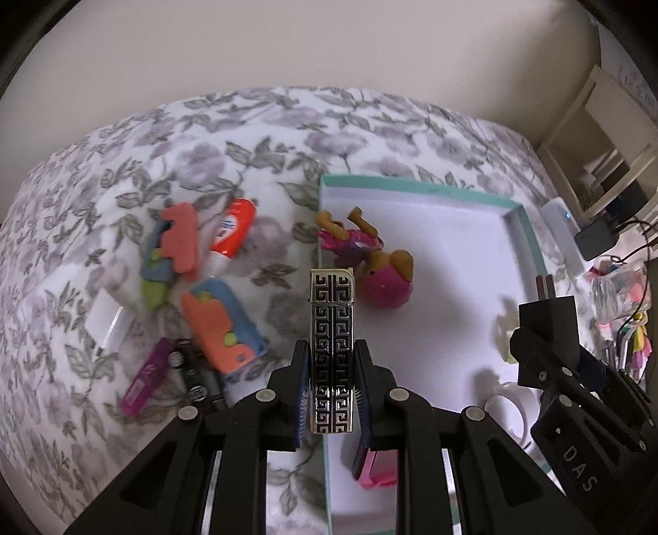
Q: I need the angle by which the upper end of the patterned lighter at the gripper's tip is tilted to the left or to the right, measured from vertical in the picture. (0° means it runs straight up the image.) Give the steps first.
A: Ends: upper (x=332, y=269); lower (x=332, y=433)
Result: 0°.
